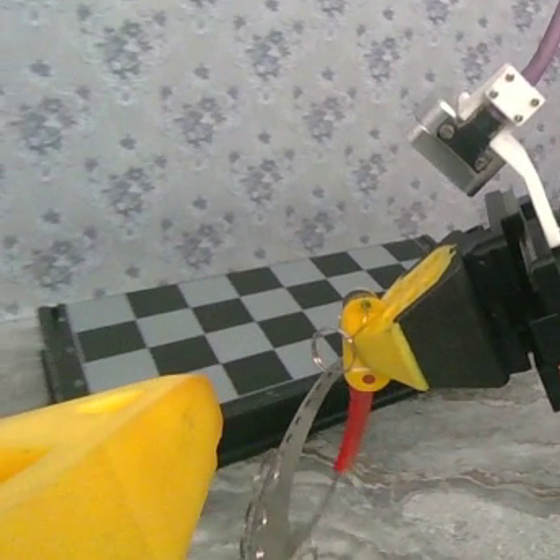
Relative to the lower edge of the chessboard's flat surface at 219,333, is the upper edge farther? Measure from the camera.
yep
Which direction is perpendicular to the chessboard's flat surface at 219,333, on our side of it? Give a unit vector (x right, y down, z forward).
(0.02, -0.85, -0.53)
